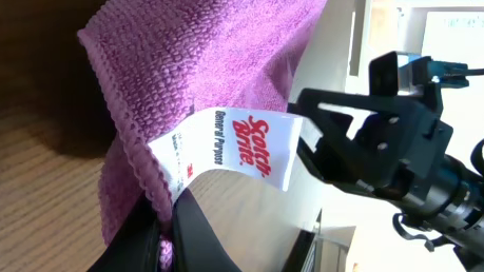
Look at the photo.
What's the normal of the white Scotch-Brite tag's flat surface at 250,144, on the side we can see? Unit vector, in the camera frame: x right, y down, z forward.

(-0.07, 0.62, -0.79)

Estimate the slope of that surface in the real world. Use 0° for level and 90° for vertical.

70 degrees.

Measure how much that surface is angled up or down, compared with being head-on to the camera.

Down by 39 degrees.

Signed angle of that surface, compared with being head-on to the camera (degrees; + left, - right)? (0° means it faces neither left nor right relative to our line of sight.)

4

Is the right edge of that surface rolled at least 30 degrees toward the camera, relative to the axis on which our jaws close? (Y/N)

N

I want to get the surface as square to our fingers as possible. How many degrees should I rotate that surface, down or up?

Turn it up by 5 degrees.

